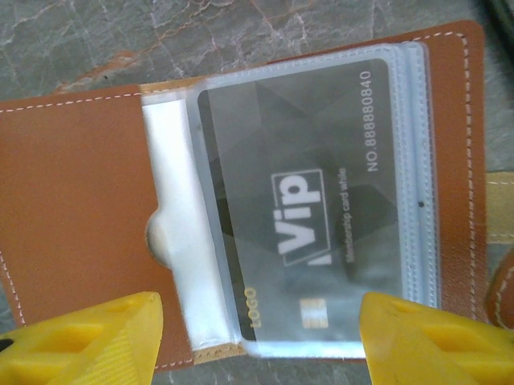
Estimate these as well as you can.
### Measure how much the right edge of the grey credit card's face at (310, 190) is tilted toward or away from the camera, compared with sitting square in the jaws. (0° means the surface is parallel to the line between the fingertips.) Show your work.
Normal (right, down, forward): (-0.16, 0.26, -0.95)
Line between the fingertips: (1.00, 0.00, -0.01)
Result: Toward by 8°

